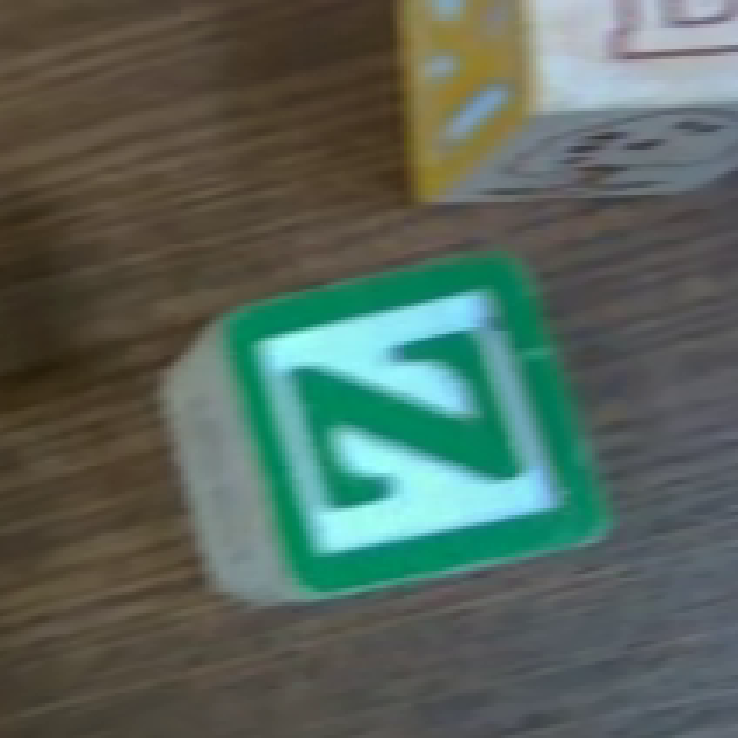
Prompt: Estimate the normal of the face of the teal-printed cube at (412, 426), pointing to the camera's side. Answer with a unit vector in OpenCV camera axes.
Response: x=0.31, y=-0.23, z=-0.92

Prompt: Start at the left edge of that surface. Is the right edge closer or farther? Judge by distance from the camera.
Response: farther

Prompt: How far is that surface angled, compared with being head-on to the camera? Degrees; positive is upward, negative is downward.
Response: 11

